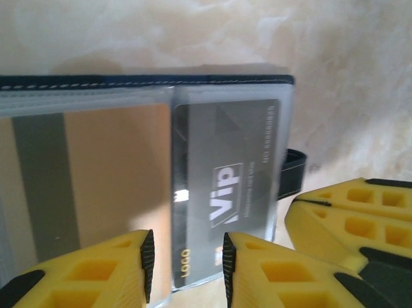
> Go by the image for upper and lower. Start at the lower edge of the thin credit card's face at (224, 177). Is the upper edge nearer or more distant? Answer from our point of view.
nearer
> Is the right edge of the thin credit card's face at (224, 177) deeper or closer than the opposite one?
deeper
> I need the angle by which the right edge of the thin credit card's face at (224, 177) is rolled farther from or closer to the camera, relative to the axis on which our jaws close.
33 degrees farther
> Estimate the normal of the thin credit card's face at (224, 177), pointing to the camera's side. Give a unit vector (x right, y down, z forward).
x=0.59, y=0.28, z=-0.76
